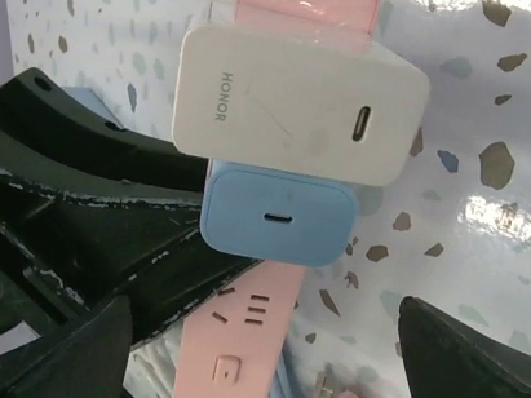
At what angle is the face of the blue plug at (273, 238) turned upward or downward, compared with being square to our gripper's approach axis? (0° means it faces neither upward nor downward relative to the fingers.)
Upward by 19°
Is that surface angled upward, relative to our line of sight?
No
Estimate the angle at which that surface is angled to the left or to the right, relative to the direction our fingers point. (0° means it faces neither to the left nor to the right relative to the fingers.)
To the left by 1°
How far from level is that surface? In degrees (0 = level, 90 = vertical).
46°
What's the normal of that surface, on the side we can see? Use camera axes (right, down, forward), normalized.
x=-0.03, y=0.43, z=-0.90
